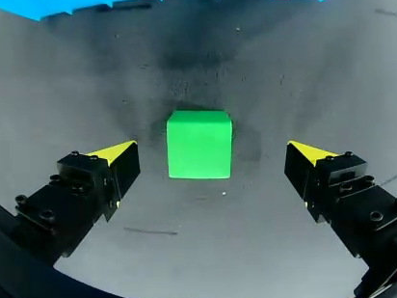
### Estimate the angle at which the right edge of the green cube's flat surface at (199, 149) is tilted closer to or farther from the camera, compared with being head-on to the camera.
Farther from the camera by 1°.

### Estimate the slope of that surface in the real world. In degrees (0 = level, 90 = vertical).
2°.

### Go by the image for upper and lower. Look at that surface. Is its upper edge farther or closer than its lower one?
Closer.

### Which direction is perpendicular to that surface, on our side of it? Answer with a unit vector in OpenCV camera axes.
[0.00, 0.34, -0.94]

